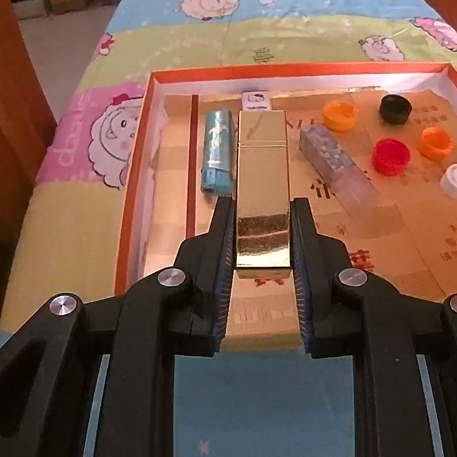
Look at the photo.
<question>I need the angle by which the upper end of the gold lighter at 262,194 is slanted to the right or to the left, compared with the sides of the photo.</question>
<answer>To the left by 2°</answer>
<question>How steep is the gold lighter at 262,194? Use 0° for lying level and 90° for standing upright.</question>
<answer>9°</answer>
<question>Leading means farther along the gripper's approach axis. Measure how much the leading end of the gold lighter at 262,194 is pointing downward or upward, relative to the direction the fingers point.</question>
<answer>Upward by 36°</answer>
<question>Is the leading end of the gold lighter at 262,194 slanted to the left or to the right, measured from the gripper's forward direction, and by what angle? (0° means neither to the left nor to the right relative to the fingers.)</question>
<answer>To the left by 2°</answer>
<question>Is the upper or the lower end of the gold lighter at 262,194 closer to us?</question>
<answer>The lower end</answer>
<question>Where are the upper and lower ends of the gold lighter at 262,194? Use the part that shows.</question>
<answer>259,110 and 265,276</answer>
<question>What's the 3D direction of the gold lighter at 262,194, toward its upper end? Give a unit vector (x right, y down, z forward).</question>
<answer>(0.01, -0.94, 0.35)</answer>
